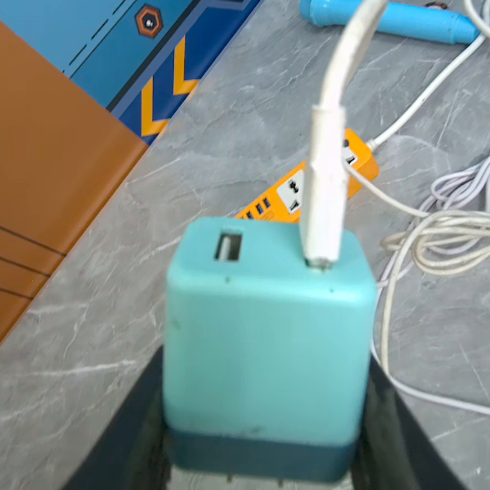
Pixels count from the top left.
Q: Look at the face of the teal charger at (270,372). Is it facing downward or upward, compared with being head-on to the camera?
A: Downward.
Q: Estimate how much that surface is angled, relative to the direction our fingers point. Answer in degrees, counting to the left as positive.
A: 1
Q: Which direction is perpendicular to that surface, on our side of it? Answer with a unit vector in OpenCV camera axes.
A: (-0.06, 0.40, -0.91)
